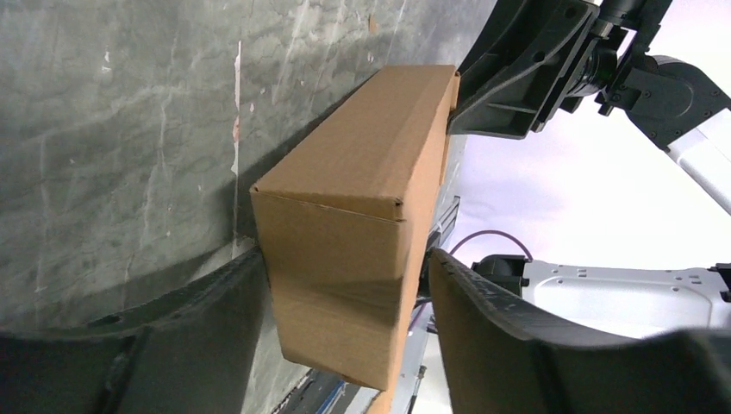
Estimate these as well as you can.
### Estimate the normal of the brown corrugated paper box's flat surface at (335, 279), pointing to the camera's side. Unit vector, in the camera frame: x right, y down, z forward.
[-0.26, 0.48, -0.84]

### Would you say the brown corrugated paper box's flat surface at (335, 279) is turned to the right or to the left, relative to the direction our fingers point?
Left.

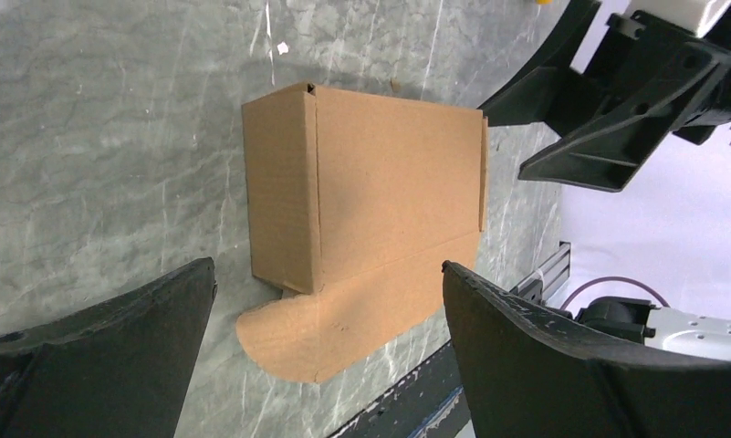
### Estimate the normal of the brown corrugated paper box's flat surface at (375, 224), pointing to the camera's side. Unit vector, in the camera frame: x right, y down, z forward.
[0.77, 0.10, -0.63]

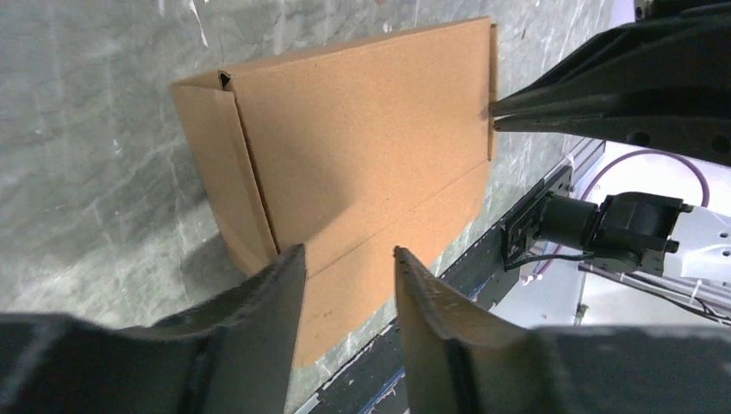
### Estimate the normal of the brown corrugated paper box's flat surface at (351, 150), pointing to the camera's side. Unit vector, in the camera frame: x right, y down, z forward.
[0.71, 0.25, -0.66]

